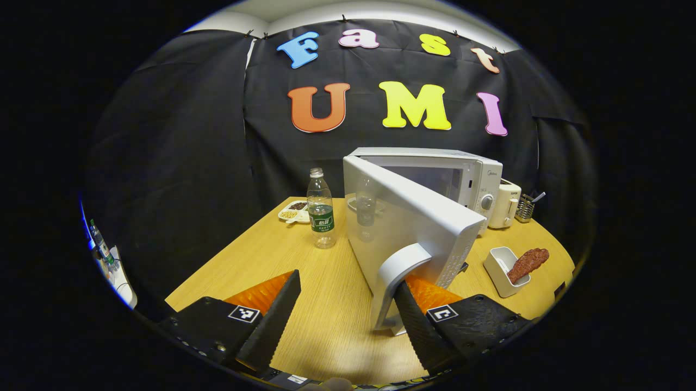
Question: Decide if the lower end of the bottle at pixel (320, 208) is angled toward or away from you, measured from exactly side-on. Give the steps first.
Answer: Ends: lower (325, 248); upper (316, 167)
Axis, upper to lower (right, down, forward): (0.05, 0.98, 0.19)
Result: away

